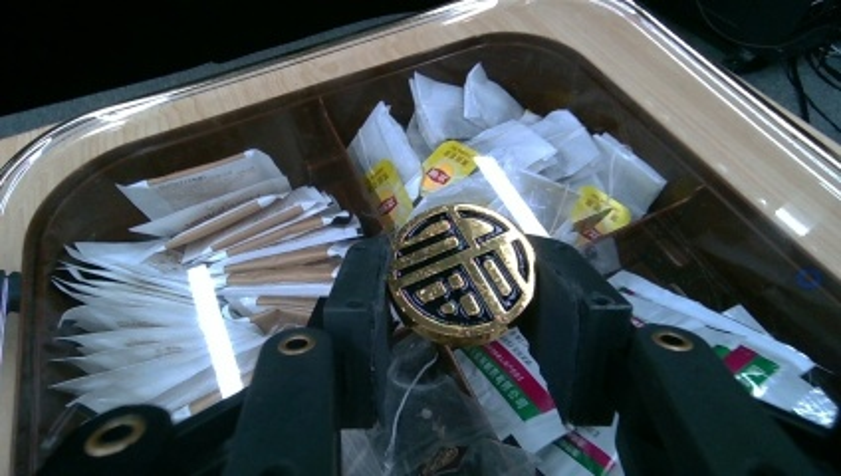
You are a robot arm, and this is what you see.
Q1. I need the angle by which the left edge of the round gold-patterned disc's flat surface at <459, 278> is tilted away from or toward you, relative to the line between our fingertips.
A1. away from me by 8°

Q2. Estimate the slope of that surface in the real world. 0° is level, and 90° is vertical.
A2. 7°

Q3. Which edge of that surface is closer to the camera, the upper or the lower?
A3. the lower edge

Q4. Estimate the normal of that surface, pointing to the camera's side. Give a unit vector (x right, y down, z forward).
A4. (-0.12, -0.55, -0.83)

